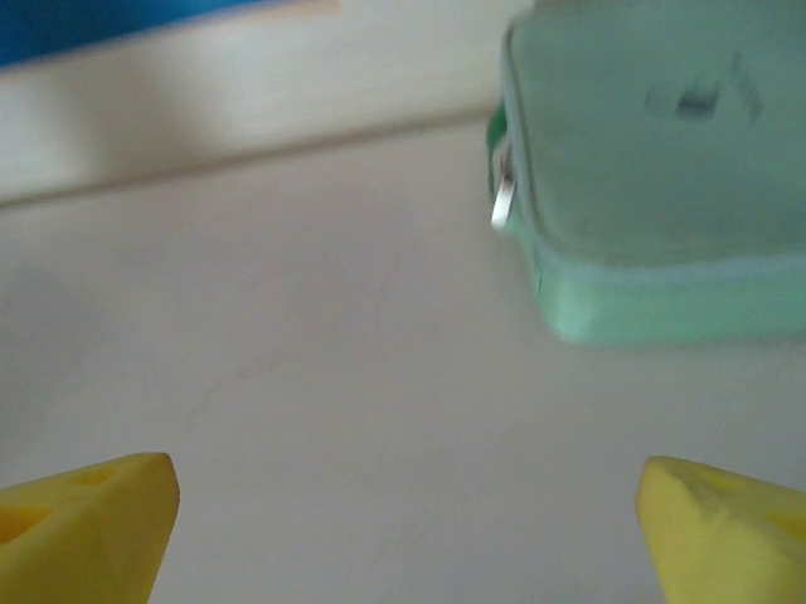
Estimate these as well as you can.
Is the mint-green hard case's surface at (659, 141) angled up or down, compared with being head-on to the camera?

up

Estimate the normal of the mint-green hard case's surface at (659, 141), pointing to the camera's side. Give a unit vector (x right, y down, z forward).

x=-0.19, y=-0.53, z=-0.83

